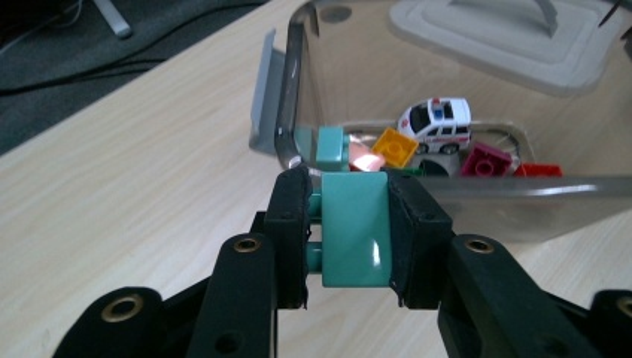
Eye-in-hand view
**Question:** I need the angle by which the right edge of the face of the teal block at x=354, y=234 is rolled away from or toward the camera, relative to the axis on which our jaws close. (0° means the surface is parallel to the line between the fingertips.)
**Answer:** Toward the camera by 3 degrees.

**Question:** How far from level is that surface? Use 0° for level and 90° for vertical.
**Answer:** 8 degrees.

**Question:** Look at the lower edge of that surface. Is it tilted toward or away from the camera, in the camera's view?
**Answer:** Toward the camera.

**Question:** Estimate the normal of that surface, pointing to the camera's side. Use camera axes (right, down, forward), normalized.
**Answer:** [-0.05, -0.37, -0.93]

